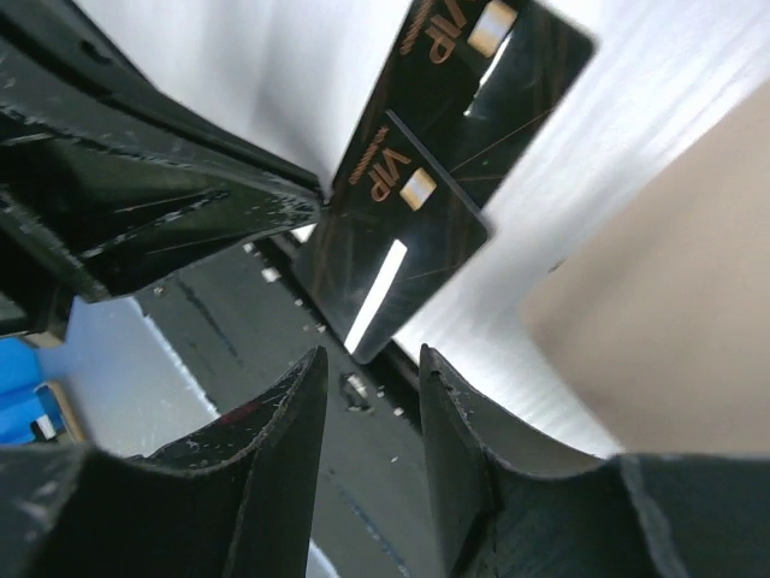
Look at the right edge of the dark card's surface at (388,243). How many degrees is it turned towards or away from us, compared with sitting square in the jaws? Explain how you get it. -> Normal (right, down, forward): (-0.64, 0.28, -0.72)
Line between the fingertips: (1.00, 0.01, 0.01)
Result: 40° towards us
